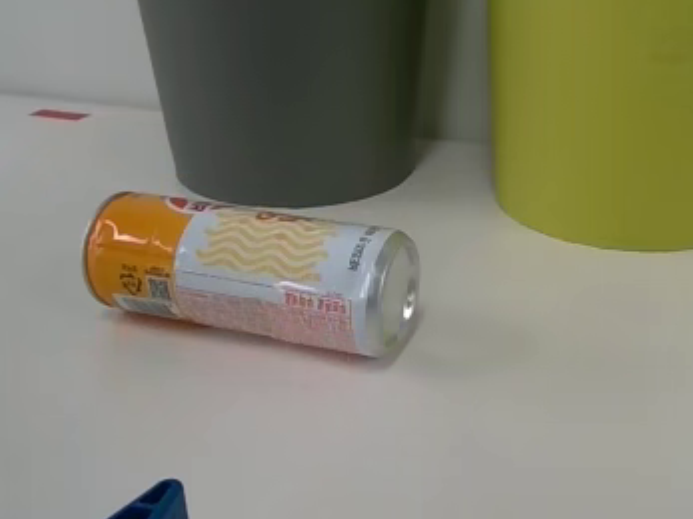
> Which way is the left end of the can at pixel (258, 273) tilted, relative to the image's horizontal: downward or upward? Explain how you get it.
Ends: left (86, 235); right (415, 308)
Result: upward
